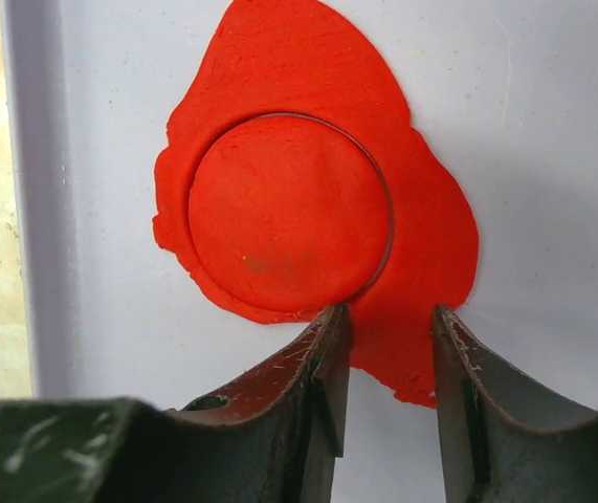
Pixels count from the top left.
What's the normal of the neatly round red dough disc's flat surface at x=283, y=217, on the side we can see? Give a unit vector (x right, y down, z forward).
[-0.28, 0.18, -0.94]
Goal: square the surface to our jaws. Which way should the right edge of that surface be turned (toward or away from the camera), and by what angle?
Turn it 4 deg away from the camera
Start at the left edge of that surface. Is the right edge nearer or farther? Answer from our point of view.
Nearer
